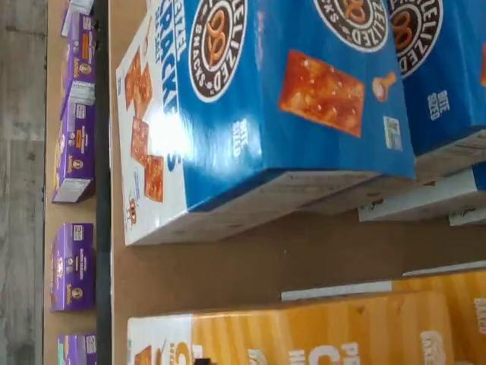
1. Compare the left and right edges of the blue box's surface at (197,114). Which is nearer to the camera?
the right edge
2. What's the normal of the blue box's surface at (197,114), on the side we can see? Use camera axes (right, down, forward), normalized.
[-0.88, -0.05, -0.48]
